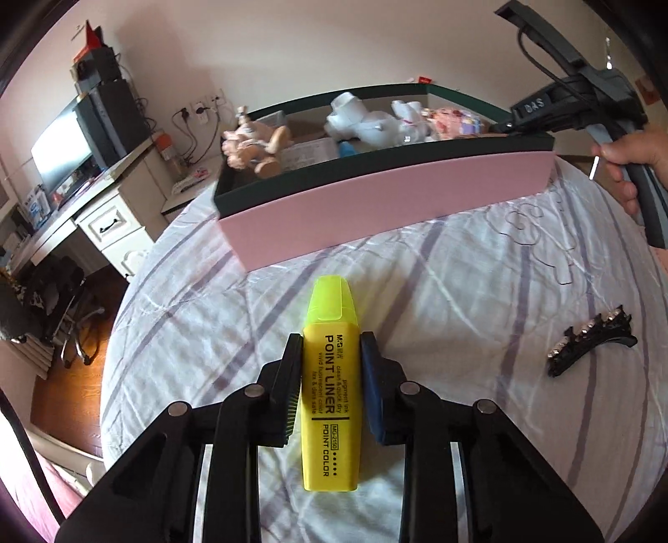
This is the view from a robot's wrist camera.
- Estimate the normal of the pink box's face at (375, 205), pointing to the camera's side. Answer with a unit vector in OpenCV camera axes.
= [0.23, 0.71, -0.66]
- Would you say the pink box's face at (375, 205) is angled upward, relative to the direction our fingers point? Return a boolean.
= False
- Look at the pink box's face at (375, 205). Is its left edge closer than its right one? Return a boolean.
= True
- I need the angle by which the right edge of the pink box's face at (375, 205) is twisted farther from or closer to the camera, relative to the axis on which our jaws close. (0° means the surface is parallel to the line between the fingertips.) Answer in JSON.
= {"direction": "farther", "degrees": 12}
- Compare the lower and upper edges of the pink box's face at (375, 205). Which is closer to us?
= Upper.
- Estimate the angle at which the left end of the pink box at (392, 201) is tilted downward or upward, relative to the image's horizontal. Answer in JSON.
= {"direction": "down", "degrees": 14}
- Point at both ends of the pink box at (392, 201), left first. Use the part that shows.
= (227, 251) and (557, 169)
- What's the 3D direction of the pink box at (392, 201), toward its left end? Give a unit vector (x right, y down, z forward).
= [-0.96, 0.29, -0.02]
